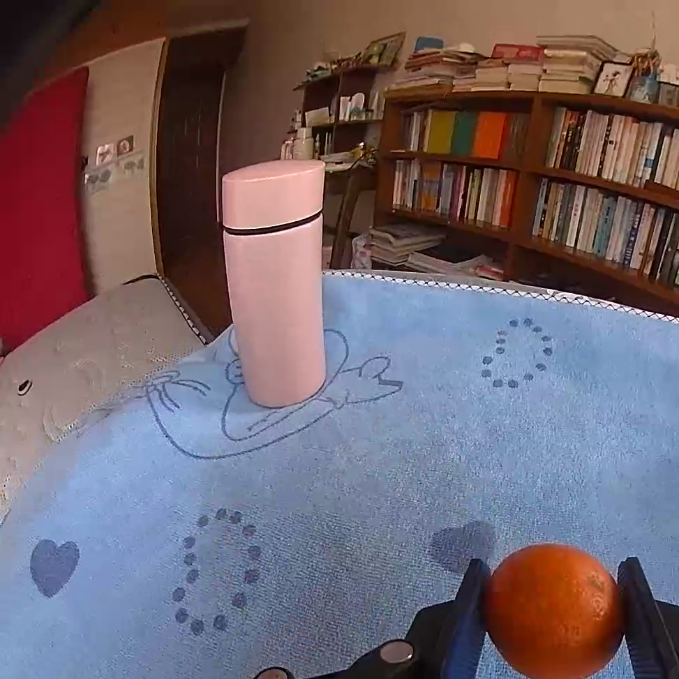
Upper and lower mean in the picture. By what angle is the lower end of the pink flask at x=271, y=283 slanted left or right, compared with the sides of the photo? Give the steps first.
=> Ends: lower x=290, y=404; upper x=268, y=161
Result: 5° right
